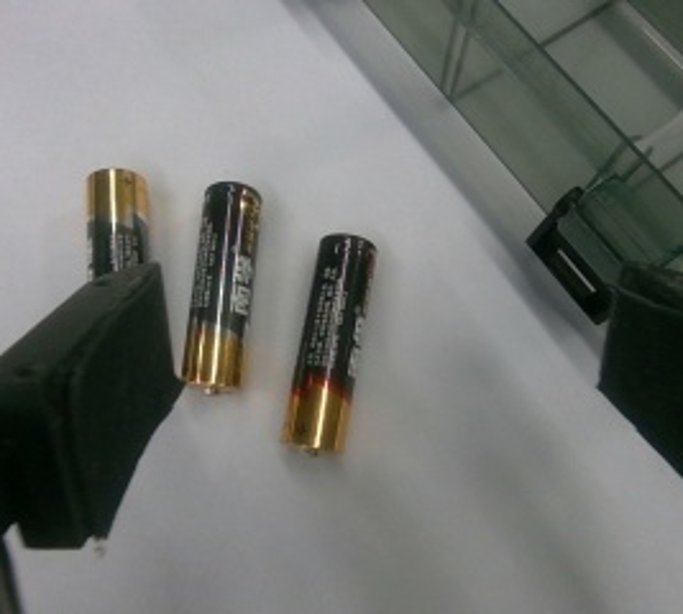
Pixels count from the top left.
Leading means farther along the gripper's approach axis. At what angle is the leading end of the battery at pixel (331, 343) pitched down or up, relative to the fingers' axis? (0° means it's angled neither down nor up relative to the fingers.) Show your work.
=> Ends: upper (354, 236); lower (308, 453)
Axis, lower to upper (right, down, forward): x=0.20, y=-0.95, z=0.23
Fingers: x=0.00, y=-0.31, z=0.95
Result: 58 degrees up
